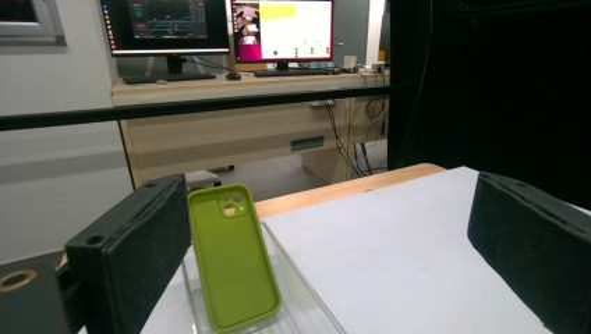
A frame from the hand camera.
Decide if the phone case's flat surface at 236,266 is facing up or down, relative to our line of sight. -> up
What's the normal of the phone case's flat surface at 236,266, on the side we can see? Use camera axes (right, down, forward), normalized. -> [0.23, -0.46, -0.86]
